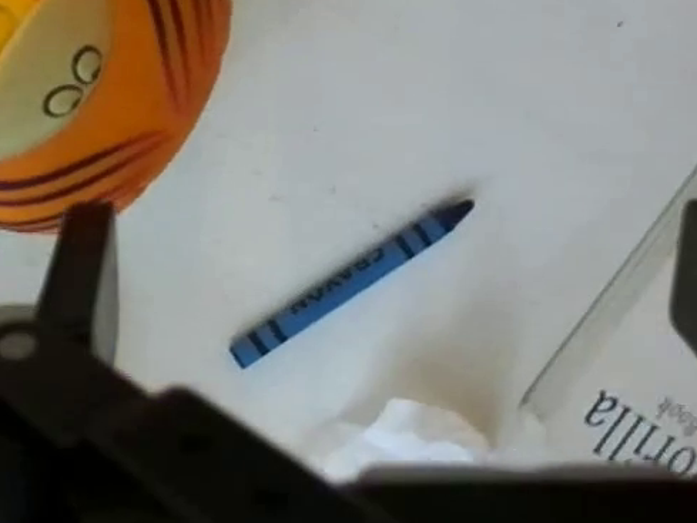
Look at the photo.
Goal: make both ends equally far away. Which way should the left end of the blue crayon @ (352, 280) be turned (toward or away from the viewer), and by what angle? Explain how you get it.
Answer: Ends: left (233, 358); right (472, 201)
Axis, right to left (right, down, forward): x=-0.83, y=0.55, z=-0.14
Result: Turn it away from the viewer by 8°
